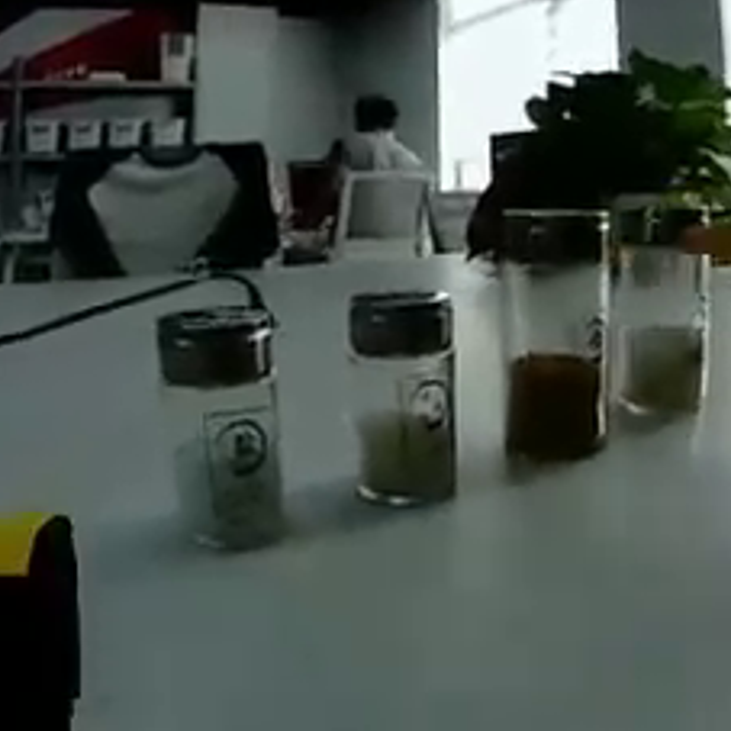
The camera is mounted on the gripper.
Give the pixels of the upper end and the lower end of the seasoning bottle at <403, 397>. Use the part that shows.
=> <397, 292> and <410, 502>
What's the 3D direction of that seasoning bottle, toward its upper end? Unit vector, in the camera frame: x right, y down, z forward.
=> (-0.06, -0.98, -0.19)
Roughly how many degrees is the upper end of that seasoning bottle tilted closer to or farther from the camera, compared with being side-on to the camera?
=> 14° closer
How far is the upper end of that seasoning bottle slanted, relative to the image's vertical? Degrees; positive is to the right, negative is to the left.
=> -4
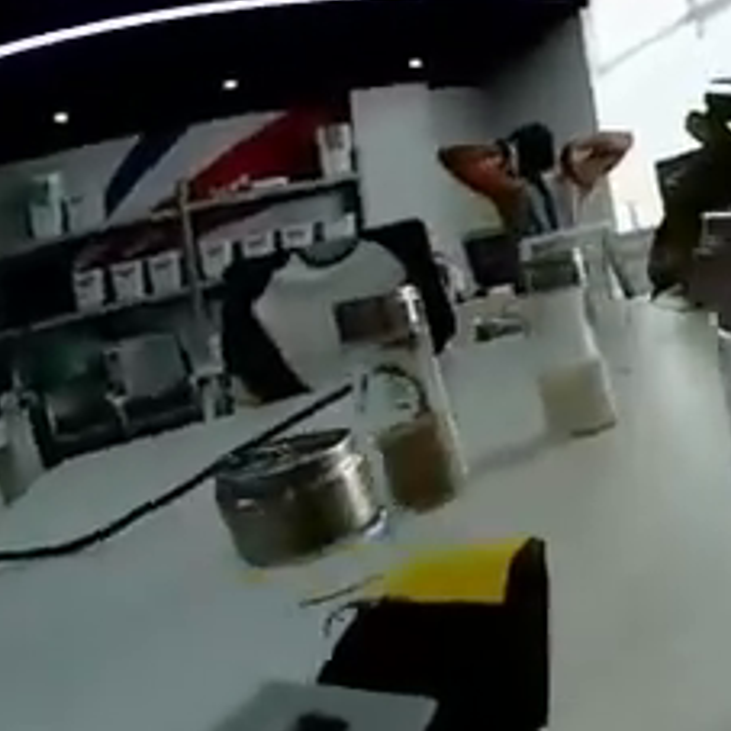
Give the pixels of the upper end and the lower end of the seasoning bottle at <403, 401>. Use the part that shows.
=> <374, 293> and <438, 506>
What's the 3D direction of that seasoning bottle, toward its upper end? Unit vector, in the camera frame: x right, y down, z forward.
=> (-0.26, -0.96, -0.06)
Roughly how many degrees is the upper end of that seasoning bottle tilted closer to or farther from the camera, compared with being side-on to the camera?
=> 7° closer
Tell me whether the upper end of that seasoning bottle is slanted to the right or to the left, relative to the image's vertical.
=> left
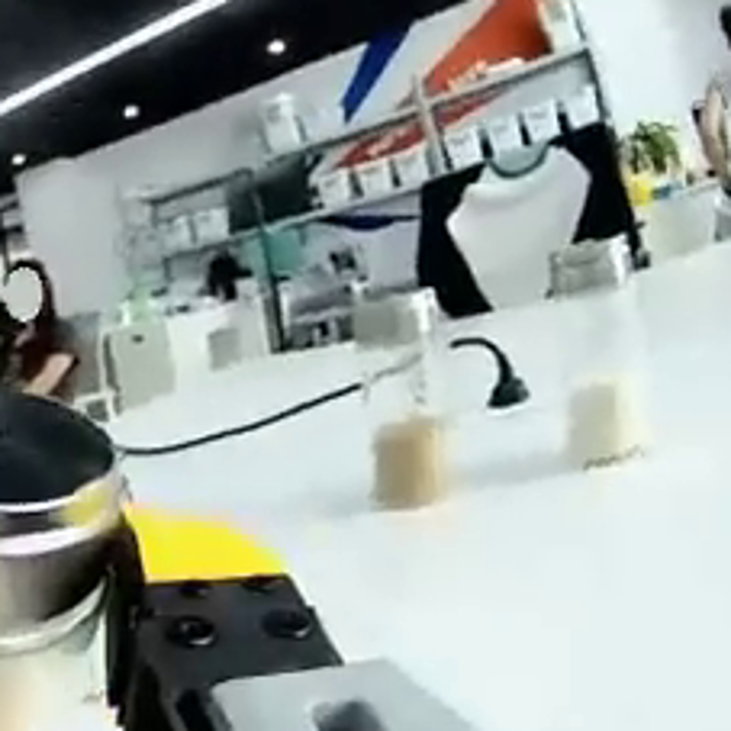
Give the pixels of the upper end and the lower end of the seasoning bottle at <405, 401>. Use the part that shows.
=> <396, 293> and <407, 508>
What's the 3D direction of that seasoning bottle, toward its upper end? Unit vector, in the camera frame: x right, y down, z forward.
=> (-0.11, -0.99, -0.13)
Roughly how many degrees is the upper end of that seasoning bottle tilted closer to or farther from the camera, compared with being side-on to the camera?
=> 11° closer
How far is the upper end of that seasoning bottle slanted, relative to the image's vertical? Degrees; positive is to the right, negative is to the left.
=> -3
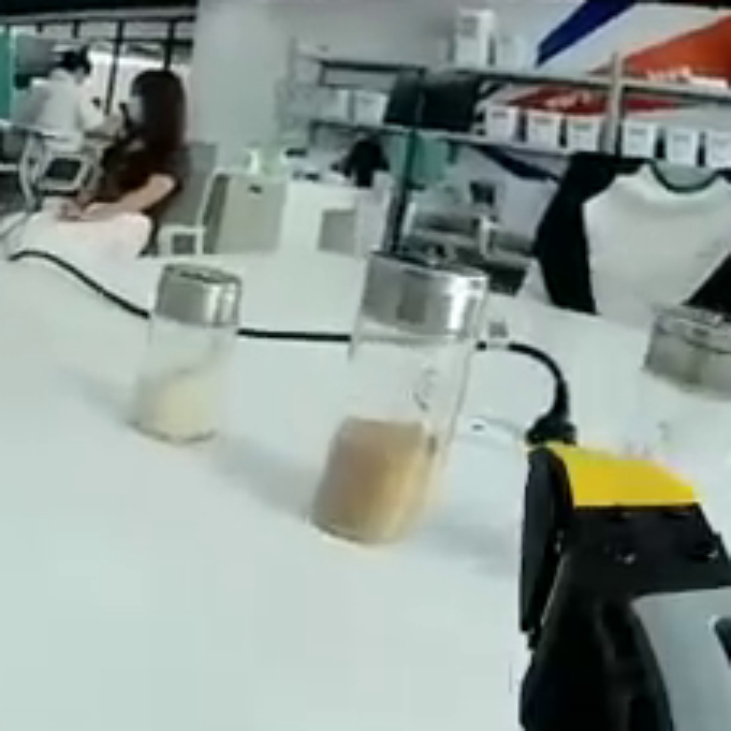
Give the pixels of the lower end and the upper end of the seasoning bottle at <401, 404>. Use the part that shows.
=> <358, 540> and <436, 264>
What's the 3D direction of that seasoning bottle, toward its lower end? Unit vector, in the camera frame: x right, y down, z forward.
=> (-0.22, 0.95, 0.24)
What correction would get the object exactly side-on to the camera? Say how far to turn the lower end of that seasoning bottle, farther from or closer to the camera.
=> turn it 17° closer to the camera
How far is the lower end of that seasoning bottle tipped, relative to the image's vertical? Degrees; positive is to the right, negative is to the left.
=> -16
